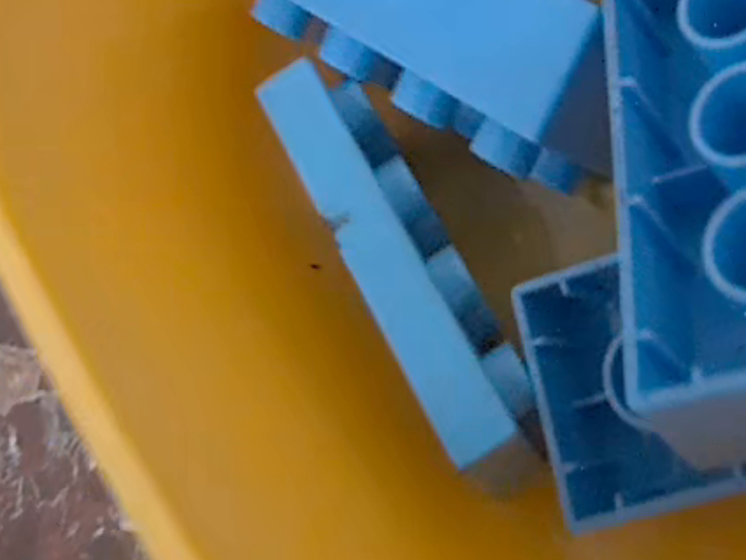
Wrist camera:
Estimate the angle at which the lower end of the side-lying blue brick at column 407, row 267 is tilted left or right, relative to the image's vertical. 28° right
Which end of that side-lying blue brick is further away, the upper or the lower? upper
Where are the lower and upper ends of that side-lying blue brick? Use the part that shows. column 520, row 480 and column 296, row 61
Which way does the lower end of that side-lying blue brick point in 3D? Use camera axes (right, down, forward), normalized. x=0.45, y=0.80, z=-0.40
